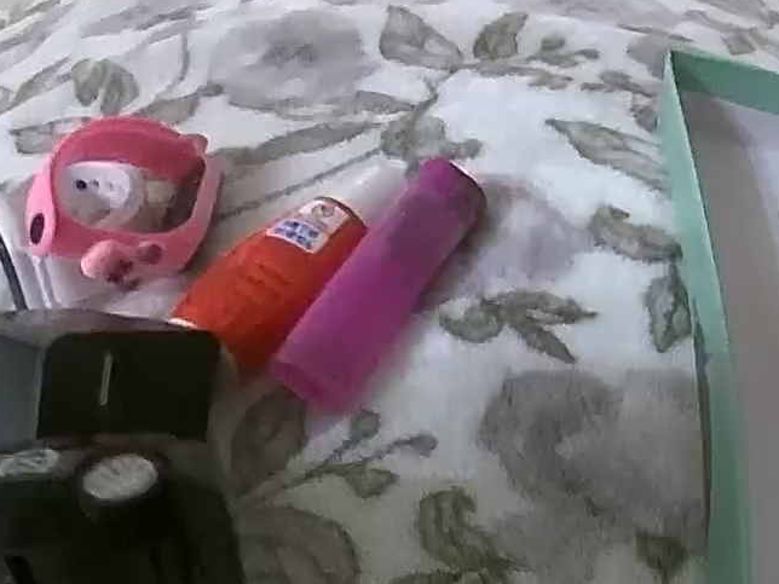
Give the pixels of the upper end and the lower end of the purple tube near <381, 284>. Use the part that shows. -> <462, 169> and <306, 404>
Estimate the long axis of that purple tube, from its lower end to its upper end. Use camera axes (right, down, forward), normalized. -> (0.42, -0.70, 0.58)
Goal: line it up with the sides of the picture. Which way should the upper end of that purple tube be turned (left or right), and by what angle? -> turn it left by 34 degrees
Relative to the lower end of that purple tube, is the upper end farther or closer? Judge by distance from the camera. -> farther
